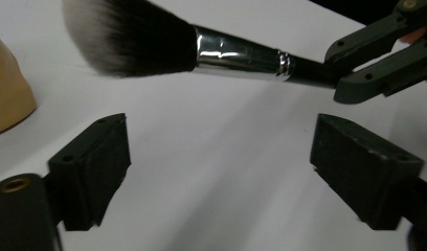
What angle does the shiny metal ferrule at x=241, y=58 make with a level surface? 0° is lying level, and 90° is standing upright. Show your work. Ends: left x=191, y=47; right x=292, y=70
Axis, right to left (right, down, forward): x=-0.80, y=0.01, z=-0.59
Up: x=0.19, y=-0.58, z=-0.80
Result: 19°.
